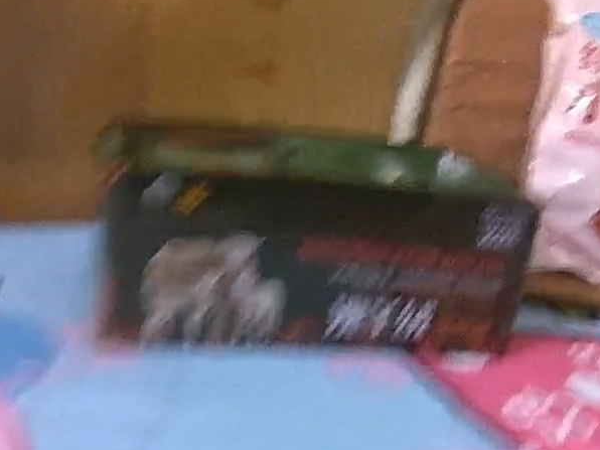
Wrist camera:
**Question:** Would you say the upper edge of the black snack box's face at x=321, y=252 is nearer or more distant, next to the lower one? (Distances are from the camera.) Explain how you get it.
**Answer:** Normal (right, down, forward): x=0.23, y=0.27, z=-0.93
Result: nearer

